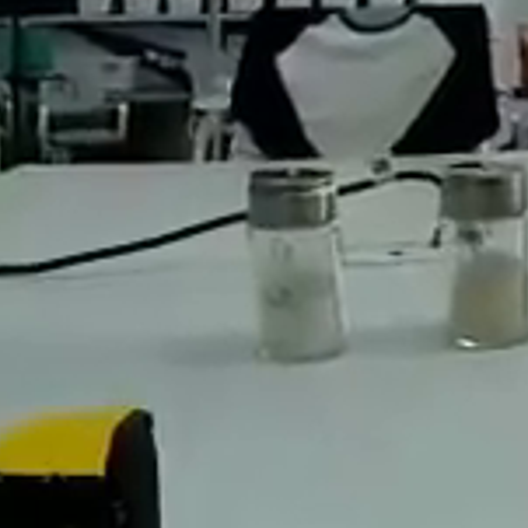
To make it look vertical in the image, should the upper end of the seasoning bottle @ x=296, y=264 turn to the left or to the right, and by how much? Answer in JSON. {"turn": "right", "degrees": 4}
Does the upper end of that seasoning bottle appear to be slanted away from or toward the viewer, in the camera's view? Toward
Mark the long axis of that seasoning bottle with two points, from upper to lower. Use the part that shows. x=291, y=168 and x=305, y=359
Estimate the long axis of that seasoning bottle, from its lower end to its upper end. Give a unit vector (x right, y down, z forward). [-0.06, -0.97, -0.22]
